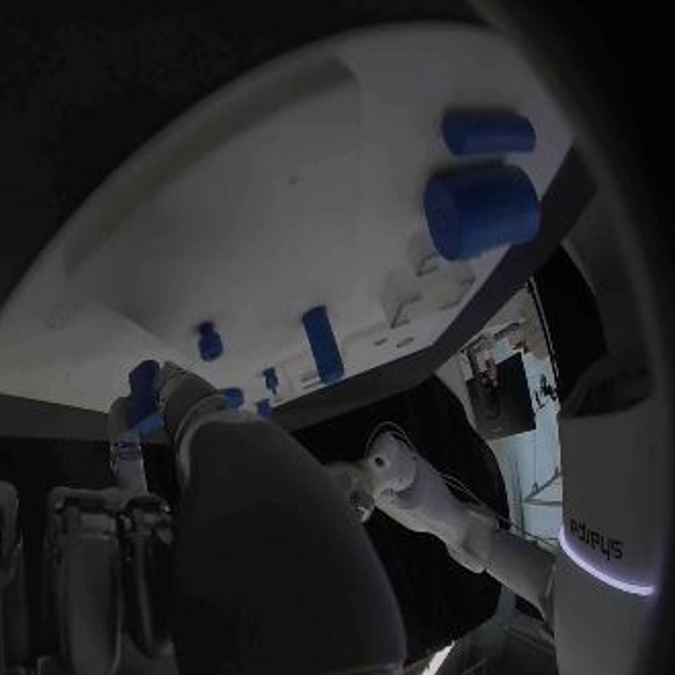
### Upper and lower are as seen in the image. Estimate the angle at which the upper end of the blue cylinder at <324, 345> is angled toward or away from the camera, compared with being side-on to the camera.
away from the camera by 13 degrees

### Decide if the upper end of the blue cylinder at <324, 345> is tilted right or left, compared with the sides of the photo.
left

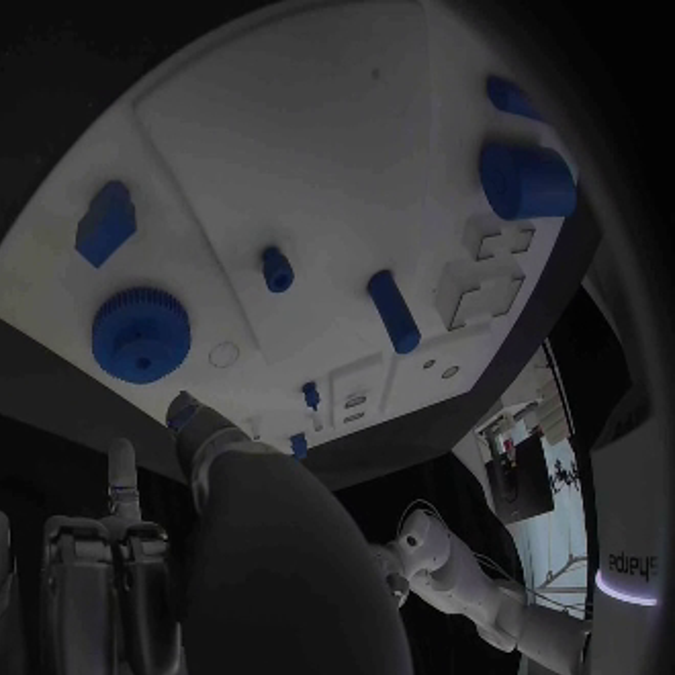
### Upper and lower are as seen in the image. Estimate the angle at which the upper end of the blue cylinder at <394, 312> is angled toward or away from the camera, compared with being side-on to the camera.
away from the camera by 25 degrees

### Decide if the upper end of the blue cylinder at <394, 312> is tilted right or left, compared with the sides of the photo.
left

